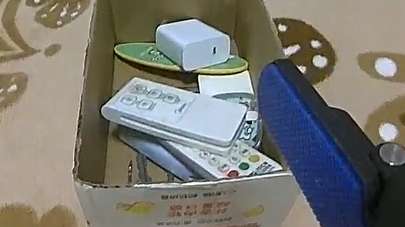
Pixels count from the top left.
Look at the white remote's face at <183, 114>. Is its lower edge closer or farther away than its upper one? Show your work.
Normal (right, down, forward): (0.06, -0.76, -0.64)
Result: closer

